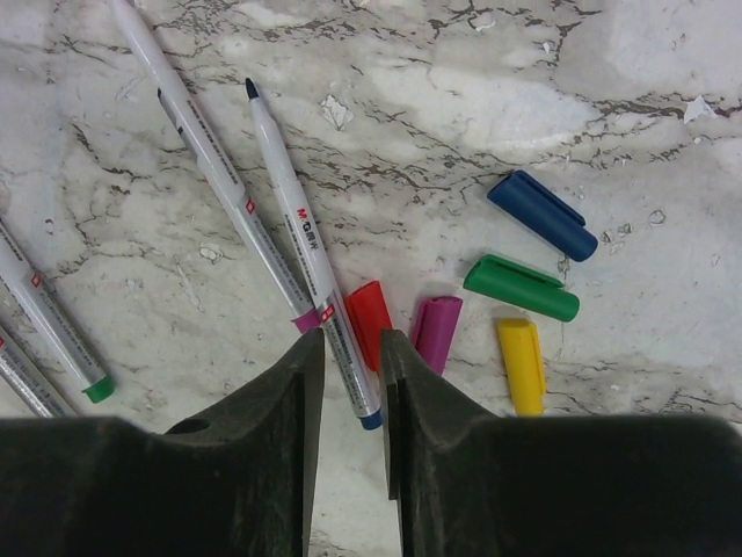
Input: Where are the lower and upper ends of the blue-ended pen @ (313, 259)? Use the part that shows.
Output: (374, 429) and (249, 79)
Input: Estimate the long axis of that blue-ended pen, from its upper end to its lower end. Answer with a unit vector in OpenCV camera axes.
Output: (0.30, 0.92, 0.26)
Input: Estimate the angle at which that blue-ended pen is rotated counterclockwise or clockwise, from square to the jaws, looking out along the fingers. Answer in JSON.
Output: {"direction": "CCW", "degrees": 21}
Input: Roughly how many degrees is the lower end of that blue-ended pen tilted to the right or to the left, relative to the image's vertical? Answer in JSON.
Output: {"direction": "right", "degrees": 20}
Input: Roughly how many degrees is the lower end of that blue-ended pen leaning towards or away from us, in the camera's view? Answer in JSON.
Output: {"direction": "away", "degrees": 12}
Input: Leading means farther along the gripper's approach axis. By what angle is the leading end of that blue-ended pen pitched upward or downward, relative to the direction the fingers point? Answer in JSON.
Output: {"direction": "up", "degrees": 55}
